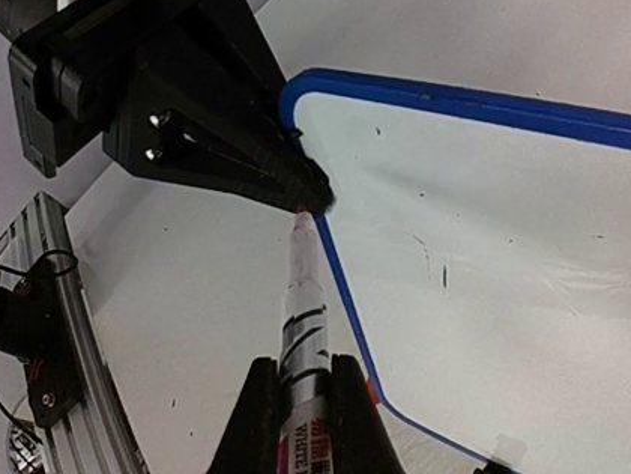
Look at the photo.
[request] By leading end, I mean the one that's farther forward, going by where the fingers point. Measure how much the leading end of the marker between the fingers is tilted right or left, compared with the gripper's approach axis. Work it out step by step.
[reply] Ends: upper [303, 212]; lower [307, 473]
Axis, lower to upper (right, down, forward): (-0.03, -0.63, 0.77)
Fingers: (-0.01, -0.64, 0.77)
Result: 1° left.
